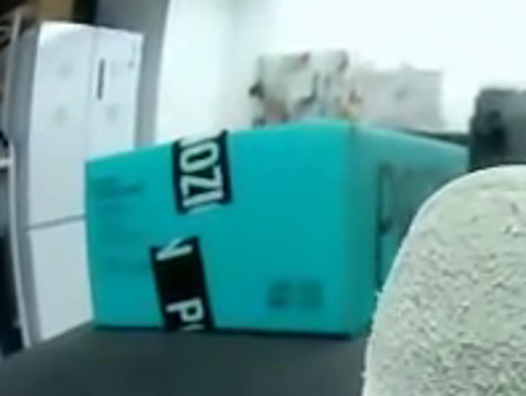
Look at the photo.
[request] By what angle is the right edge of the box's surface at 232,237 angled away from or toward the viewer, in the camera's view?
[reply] toward by 34 degrees
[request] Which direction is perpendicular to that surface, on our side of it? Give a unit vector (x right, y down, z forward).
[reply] (-0.52, 0.05, -0.86)
